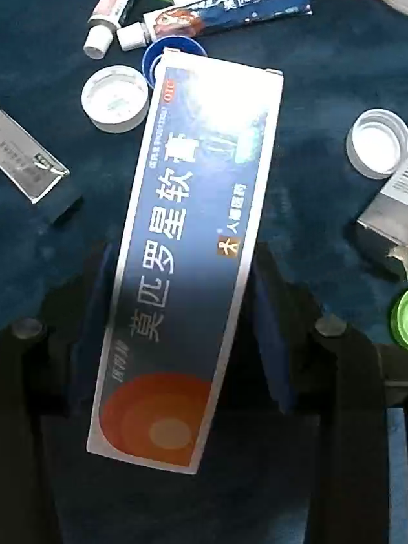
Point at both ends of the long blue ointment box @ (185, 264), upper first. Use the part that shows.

(222, 58) and (143, 467)

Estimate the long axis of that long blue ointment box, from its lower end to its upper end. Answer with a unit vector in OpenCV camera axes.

[0.18, -0.97, -0.15]

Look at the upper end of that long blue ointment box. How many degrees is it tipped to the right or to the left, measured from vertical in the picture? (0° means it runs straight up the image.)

Right by 11°

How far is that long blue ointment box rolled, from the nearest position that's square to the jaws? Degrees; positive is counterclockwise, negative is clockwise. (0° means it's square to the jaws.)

-11

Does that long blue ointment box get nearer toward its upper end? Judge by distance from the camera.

Yes

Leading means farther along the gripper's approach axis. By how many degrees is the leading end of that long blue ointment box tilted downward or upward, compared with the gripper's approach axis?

Up by 67°

